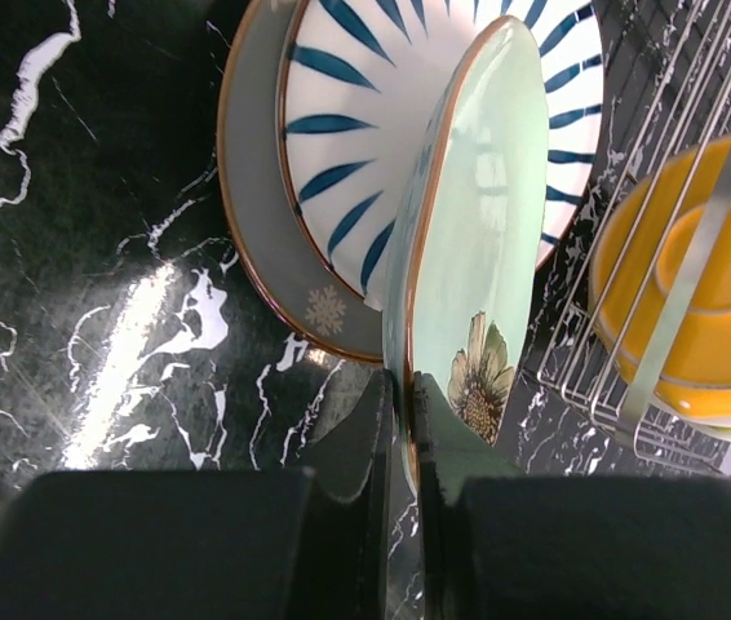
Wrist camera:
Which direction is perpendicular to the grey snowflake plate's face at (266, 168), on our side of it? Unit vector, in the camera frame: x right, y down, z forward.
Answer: x=0.62, y=0.32, z=-0.72
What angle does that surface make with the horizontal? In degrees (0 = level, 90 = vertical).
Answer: 8 degrees
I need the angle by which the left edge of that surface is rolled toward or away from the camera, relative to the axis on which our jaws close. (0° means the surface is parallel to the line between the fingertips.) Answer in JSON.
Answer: {"direction": "toward", "degrees": 43}
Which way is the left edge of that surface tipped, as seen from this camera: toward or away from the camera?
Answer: Toward
